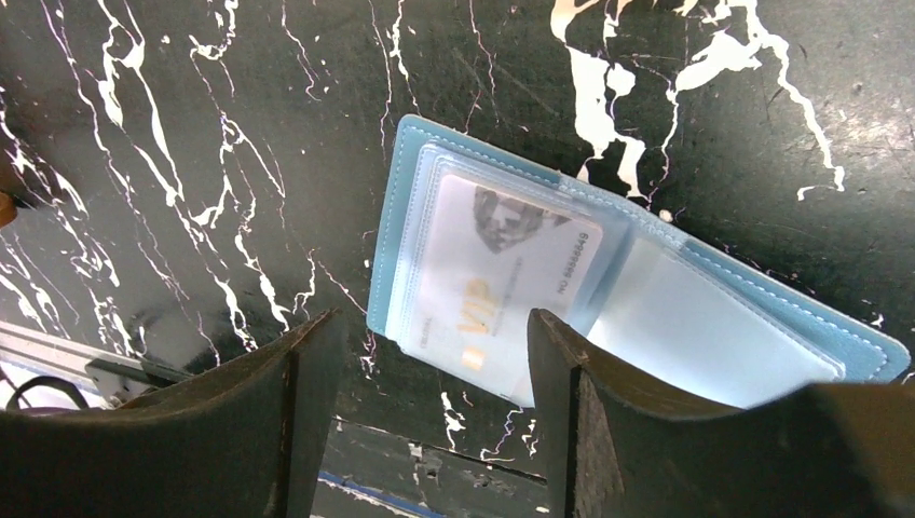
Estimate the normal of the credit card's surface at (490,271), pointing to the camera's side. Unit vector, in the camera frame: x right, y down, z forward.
(-0.40, 0.44, -0.80)
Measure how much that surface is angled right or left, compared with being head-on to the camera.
23 degrees left
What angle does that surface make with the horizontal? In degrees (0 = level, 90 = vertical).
3 degrees
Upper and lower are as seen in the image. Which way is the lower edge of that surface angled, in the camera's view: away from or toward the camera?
away from the camera
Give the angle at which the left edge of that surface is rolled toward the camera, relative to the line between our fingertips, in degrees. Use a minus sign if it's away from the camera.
-24
